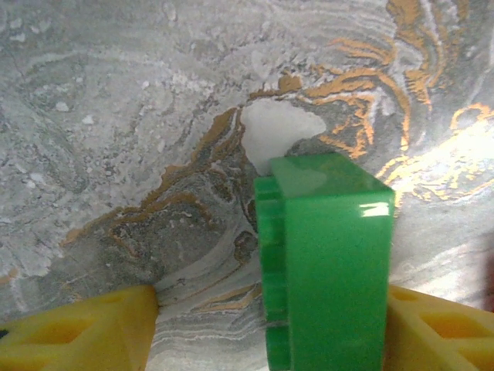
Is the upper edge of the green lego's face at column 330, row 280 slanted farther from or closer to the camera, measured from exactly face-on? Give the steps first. Normal (right, down, forward): [0.01, 0.33, -0.94]
Result: closer to the camera
